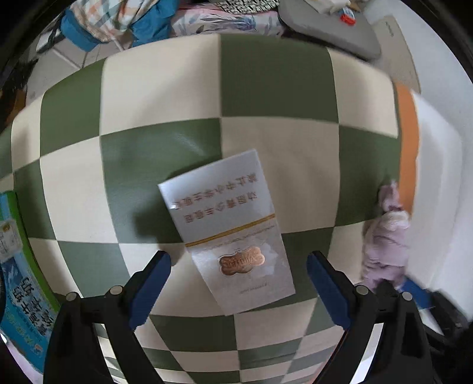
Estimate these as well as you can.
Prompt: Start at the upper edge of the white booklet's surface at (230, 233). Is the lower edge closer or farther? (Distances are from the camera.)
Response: farther

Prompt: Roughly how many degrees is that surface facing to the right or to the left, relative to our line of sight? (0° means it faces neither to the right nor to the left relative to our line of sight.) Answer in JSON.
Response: {"direction": "right", "degrees": 6}

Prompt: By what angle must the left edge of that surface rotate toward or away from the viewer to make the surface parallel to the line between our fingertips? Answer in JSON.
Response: {"turn": "away", "degrees": 7}

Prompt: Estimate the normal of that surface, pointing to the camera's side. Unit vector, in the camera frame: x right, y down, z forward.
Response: [0.12, 0.22, -0.97]

